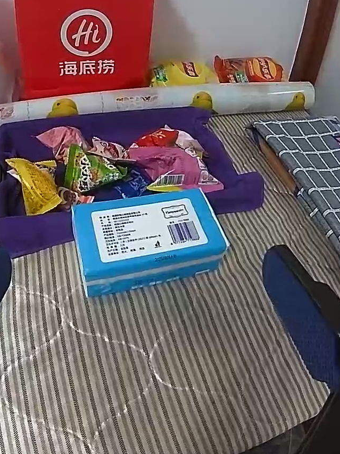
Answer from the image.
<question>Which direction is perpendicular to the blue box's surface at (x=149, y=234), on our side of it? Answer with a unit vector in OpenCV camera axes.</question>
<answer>(0.16, -0.58, -0.80)</answer>
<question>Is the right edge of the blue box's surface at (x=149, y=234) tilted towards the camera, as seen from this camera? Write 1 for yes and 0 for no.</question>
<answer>0</answer>
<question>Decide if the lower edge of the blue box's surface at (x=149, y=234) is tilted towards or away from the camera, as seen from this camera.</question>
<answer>towards the camera</answer>
